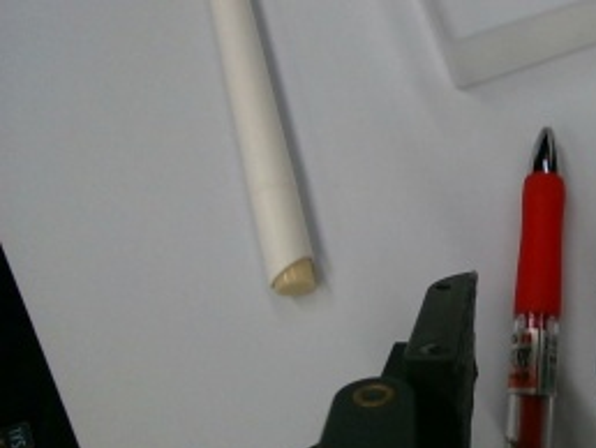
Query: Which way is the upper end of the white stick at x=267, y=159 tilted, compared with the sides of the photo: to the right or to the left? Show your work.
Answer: Ends: upper x=231, y=0; lower x=298, y=296
Result: Left
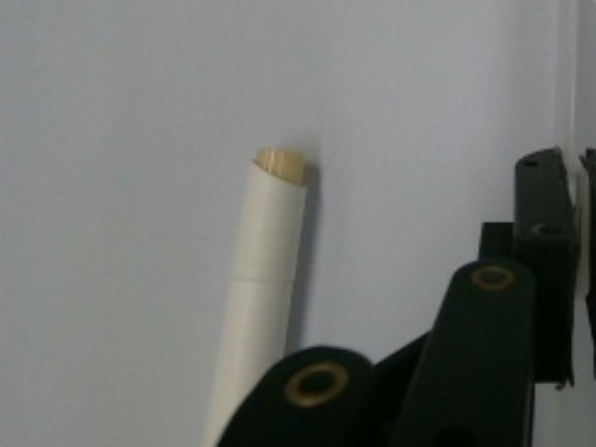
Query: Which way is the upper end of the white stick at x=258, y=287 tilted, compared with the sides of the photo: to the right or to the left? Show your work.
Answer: Ends: upper x=287, y=151; lower x=226, y=445
Result: Right
